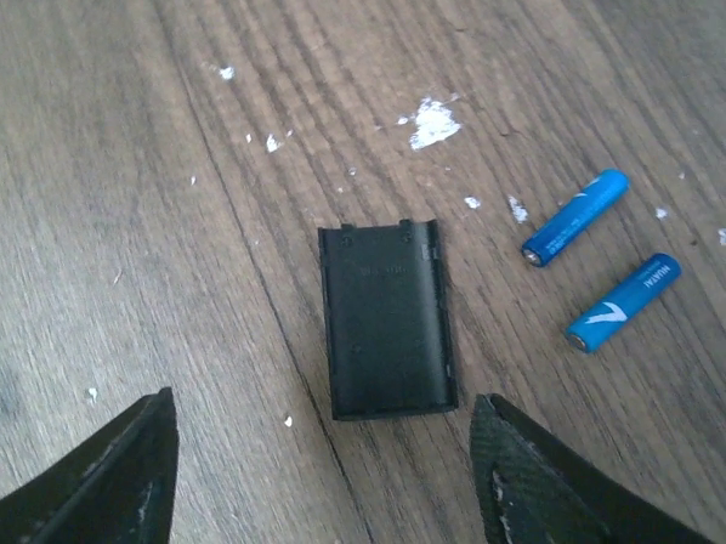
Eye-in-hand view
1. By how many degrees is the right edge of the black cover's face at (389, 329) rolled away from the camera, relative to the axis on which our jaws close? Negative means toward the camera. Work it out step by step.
Normal (right, down, forward): [0.09, -0.15, -0.99]
Line between the fingertips: [1.00, 0.00, 0.04]
Result: 2
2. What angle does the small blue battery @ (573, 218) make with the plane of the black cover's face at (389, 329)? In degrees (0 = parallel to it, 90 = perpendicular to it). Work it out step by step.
Ends: right (623, 173); left (528, 259)
Axis, left to right (right, down, forward): [0.76, -0.64, 0.15]
Other normal: [0.09, -0.15, -0.99]
Result: 0°
